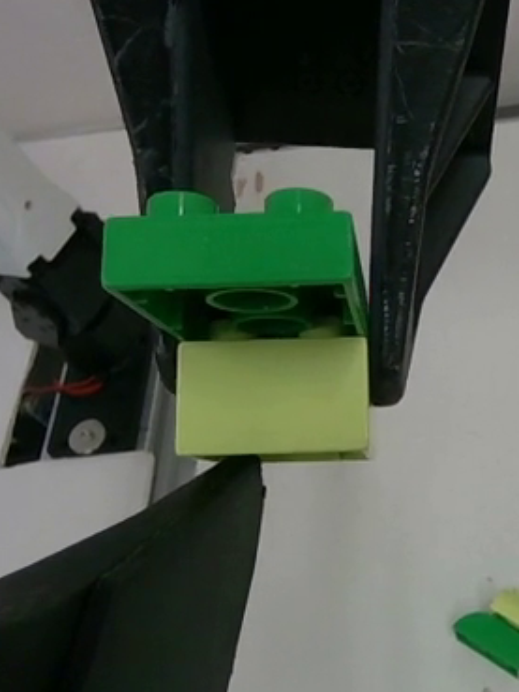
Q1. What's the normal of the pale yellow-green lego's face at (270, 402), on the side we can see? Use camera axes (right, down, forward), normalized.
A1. x=-0.24, y=-0.07, z=-0.97

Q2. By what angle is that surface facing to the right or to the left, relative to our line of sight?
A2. To the left by 13 degrees

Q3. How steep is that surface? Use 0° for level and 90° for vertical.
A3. 31 degrees

